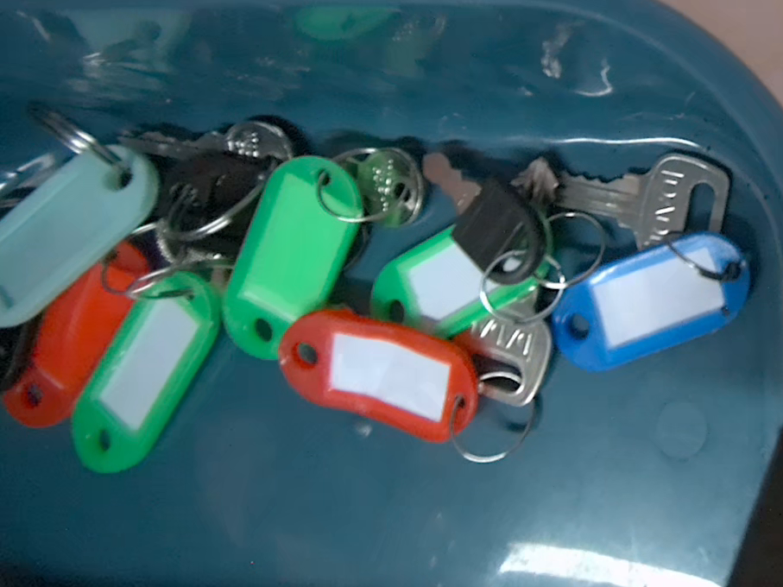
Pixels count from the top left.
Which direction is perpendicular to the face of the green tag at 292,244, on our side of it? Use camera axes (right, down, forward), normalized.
x=-0.57, y=0.23, z=-0.79

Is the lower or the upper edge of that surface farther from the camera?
the lower edge

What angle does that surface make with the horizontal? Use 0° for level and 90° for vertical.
8 degrees

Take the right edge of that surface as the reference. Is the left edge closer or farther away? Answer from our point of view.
farther away

